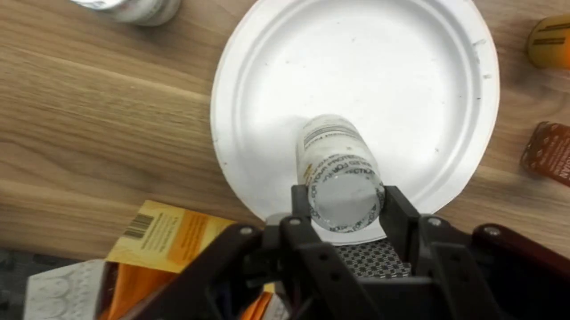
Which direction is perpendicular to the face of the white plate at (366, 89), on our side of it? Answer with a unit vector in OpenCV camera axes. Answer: x=0.08, y=0.33, z=-0.94
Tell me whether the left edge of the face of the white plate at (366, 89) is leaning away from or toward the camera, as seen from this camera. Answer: Toward
